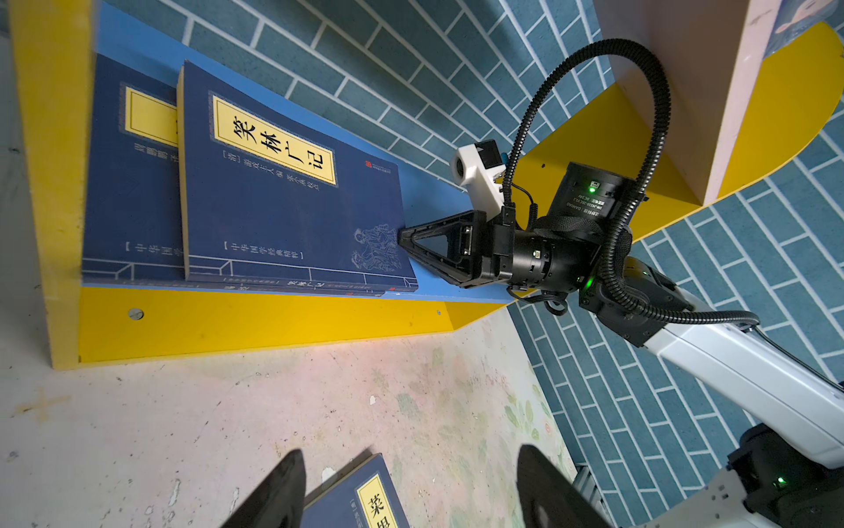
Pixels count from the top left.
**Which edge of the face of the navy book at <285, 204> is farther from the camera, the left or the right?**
right

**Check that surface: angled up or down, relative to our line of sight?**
up

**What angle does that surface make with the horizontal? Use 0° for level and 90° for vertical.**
7°

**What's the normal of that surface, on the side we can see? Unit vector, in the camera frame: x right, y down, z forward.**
[0.73, -0.37, -0.57]

